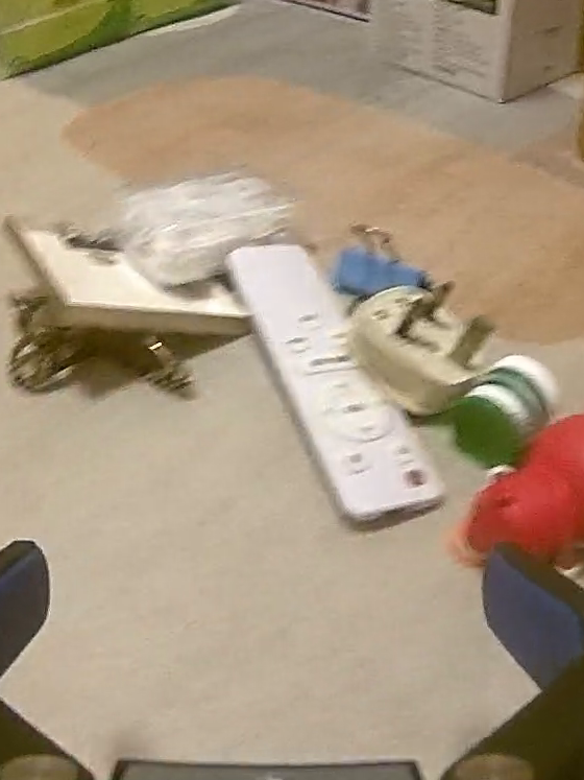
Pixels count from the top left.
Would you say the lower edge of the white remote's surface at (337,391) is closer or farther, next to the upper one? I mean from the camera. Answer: Closer.
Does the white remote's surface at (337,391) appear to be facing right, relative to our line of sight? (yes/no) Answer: Yes.
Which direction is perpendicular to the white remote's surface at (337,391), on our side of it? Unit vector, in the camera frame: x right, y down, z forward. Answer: [0.11, -0.67, -0.73]
